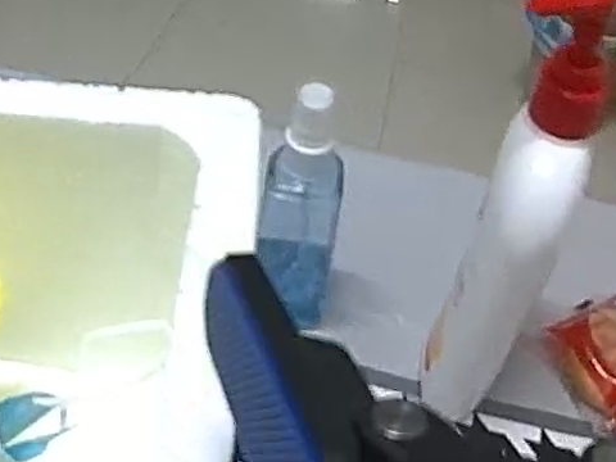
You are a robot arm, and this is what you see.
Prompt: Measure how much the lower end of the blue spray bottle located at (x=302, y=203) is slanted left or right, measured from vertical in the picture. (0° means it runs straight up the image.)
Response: left by 4 degrees

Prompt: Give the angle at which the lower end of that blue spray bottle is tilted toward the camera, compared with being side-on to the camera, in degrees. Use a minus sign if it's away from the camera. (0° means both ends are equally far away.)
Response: -40

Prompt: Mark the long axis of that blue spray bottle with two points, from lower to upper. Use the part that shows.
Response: (x=290, y=325) and (x=309, y=81)

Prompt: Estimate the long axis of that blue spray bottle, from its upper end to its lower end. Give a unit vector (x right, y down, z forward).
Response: [-0.06, 0.76, 0.65]

